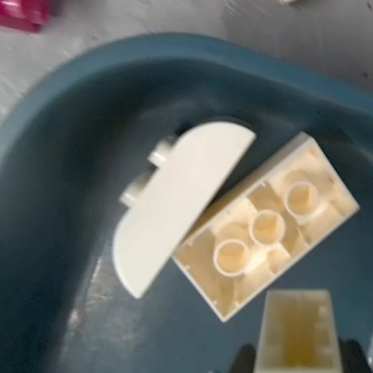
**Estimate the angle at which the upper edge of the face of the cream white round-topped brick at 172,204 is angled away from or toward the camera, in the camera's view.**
14 deg toward

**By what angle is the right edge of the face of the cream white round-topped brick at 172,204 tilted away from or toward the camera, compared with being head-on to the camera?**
5 deg toward

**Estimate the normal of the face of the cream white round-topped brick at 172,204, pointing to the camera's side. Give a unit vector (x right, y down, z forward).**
[-0.05, 0.20, -0.98]

